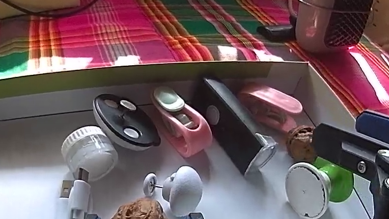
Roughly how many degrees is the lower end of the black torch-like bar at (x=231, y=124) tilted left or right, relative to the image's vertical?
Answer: 34° right
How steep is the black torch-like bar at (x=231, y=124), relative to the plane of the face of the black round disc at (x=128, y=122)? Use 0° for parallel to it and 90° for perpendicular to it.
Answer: 4°
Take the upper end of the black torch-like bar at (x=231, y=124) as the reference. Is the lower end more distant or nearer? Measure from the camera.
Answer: Nearer
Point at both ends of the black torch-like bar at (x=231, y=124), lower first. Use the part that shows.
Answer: (x=261, y=170) and (x=200, y=79)
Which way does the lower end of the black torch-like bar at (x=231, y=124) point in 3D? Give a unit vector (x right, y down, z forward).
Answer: (0.48, 0.73, -0.49)
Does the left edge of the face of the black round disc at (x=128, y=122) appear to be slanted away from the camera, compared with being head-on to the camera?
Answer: No
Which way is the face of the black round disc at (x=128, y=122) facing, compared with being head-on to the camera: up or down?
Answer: Up
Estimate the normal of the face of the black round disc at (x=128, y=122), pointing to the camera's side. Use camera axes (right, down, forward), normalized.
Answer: (0.56, -0.73, -0.39)
